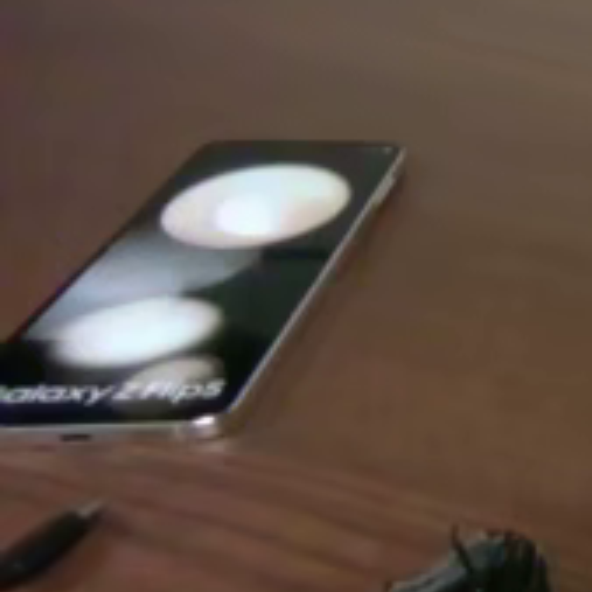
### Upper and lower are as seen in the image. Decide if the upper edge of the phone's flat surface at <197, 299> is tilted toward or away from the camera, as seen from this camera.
Away from the camera

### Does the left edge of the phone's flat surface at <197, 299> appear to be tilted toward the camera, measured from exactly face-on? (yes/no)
No

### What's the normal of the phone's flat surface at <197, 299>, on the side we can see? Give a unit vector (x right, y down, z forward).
[-0.20, -0.82, -0.54]

